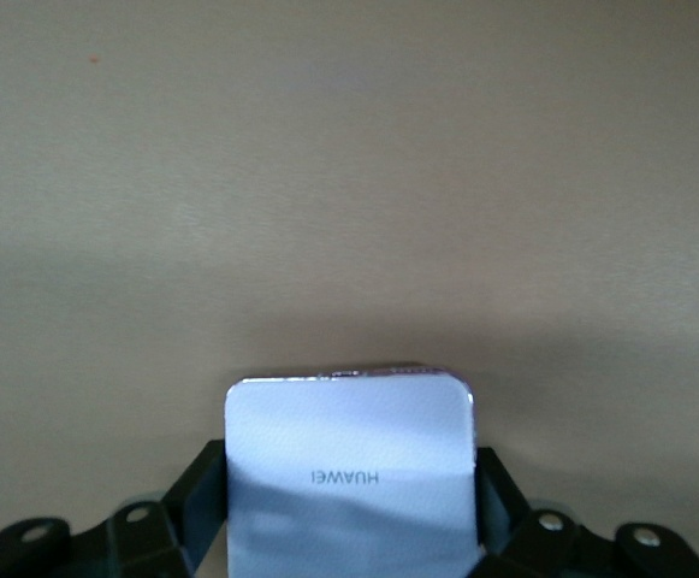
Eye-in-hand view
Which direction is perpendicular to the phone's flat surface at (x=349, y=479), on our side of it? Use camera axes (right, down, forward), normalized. [-0.14, -0.10, -0.98]
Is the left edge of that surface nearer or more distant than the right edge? more distant
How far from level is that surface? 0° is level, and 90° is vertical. 6°
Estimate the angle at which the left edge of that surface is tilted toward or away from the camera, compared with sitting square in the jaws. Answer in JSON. {"direction": "away", "degrees": 4}
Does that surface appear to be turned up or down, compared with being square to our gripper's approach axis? up
